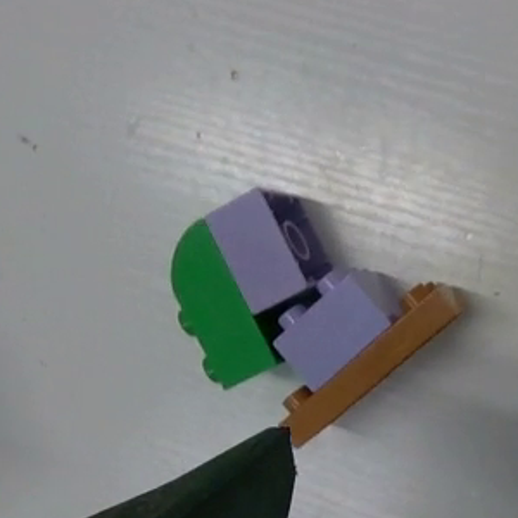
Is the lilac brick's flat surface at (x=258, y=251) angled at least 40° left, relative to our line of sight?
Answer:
No.
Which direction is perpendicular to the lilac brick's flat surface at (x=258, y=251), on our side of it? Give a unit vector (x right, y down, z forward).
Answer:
(-0.37, -0.01, -0.93)
